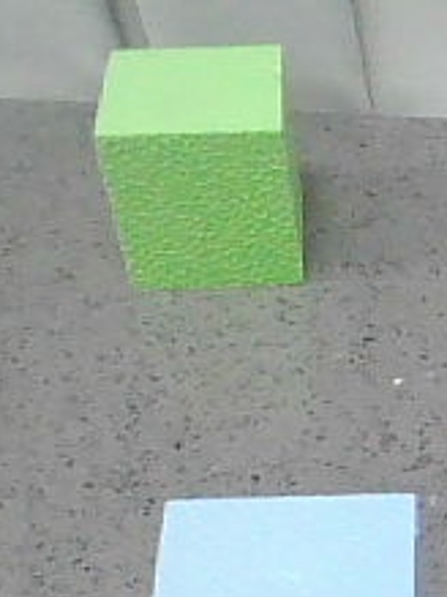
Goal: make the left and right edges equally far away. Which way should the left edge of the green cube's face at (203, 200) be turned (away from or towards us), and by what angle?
turn it towards us by 3 deg
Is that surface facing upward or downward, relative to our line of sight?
down
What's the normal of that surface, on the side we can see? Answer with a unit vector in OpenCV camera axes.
[-0.03, 0.59, -0.81]
